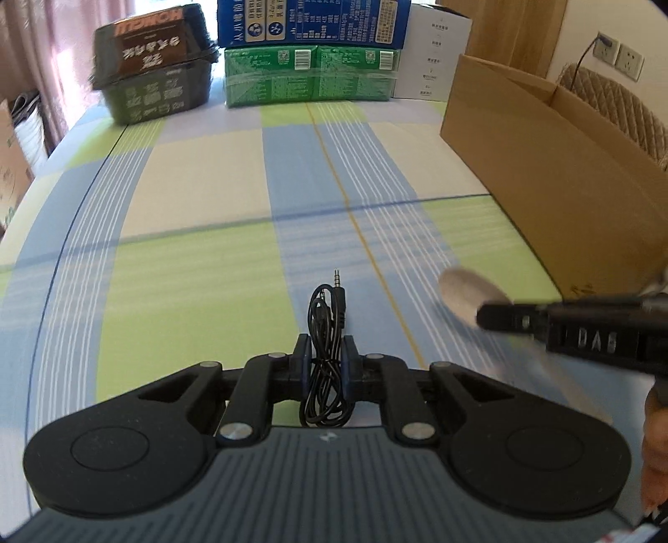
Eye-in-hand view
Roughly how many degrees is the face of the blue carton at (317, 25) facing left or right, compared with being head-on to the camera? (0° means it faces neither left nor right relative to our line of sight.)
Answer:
13 degrees right
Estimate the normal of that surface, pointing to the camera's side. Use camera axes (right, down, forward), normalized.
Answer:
x=0.26, y=0.77, z=-0.59
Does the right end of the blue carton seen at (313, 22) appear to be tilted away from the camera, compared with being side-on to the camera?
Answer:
Yep
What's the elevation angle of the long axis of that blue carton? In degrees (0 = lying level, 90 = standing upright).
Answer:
0 degrees
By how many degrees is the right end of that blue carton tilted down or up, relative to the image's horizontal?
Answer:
1 degree down
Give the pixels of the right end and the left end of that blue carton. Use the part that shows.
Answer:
(408, 31) and (217, 28)
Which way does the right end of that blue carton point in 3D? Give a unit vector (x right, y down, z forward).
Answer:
x=0.96, y=-0.15, z=0.22
